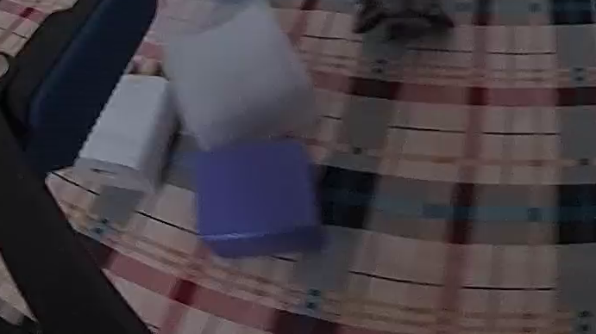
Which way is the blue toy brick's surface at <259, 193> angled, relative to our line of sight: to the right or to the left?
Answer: to the left
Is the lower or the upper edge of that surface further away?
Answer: the upper edge
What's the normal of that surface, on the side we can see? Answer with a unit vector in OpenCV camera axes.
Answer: x=-0.20, y=-0.48, z=-0.85
